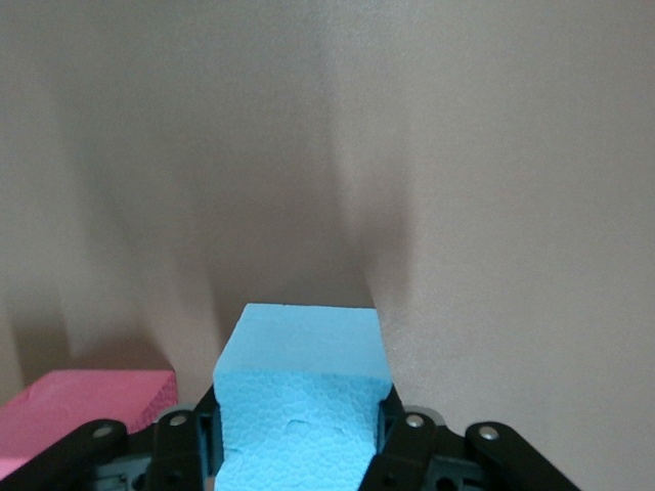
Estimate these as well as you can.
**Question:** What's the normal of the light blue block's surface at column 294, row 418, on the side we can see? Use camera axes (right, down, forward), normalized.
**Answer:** x=-0.01, y=0.20, z=-0.98

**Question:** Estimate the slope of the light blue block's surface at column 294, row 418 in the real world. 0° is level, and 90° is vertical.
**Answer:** 1°

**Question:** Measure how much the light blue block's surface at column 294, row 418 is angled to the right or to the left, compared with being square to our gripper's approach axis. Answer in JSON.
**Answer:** {"direction": "none", "degrees": 0}

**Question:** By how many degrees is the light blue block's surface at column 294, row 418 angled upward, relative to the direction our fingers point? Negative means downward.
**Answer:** -7

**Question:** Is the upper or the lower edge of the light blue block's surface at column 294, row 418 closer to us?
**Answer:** the upper edge

